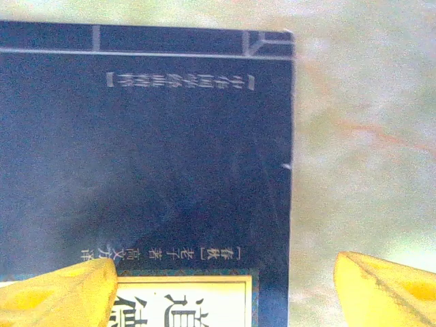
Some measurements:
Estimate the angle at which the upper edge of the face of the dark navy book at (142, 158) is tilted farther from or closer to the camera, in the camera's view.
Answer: 5° closer to the camera
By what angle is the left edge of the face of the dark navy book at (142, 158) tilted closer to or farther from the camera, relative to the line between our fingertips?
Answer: 6° closer to the camera
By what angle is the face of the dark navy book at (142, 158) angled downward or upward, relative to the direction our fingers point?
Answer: 18° upward
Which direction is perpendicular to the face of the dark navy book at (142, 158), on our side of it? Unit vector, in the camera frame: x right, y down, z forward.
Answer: [0.08, 0.11, -0.99]
